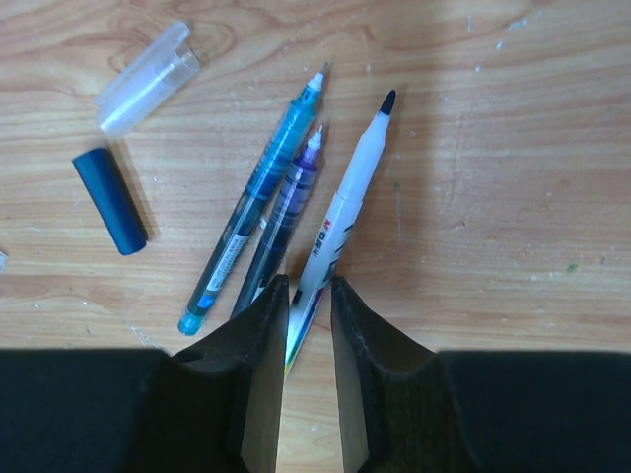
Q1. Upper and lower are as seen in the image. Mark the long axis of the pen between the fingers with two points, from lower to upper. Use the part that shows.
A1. (277, 370) and (392, 90)

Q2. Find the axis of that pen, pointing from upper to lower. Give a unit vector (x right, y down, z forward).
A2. (-0.33, 0.85, 0.40)

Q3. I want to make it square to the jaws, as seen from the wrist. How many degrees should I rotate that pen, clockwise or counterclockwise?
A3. Turn it CCW by 21 degrees.

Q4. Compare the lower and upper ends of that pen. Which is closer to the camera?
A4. Upper.

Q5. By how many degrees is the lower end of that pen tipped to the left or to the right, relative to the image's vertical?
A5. Left by 22 degrees.

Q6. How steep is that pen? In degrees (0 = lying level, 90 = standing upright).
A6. 4 degrees.

